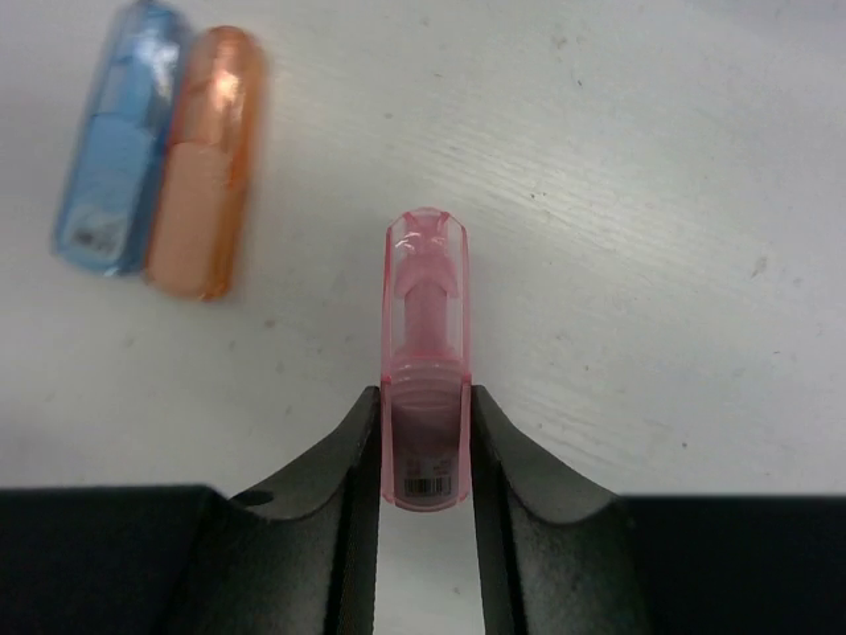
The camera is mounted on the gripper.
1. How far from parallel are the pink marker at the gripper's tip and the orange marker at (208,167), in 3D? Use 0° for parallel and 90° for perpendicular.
9 degrees
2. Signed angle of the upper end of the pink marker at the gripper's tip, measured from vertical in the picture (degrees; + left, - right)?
-2
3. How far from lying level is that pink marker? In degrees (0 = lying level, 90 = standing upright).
8 degrees
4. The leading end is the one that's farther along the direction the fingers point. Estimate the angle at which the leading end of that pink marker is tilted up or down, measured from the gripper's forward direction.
up by 43 degrees
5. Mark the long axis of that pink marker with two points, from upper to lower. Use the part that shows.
(430,208) and (419,511)
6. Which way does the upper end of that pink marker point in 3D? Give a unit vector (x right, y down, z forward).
x=0.03, y=-1.00, z=-0.04
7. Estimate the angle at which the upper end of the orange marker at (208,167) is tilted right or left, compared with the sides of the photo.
right by 8 degrees
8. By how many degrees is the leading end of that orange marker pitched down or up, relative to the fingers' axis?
up by 46 degrees
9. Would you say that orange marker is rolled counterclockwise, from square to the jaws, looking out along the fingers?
no
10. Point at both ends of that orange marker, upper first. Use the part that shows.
(229,25) and (189,297)
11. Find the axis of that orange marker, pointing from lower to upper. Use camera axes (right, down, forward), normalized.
x=0.18, y=-0.98, z=-0.10
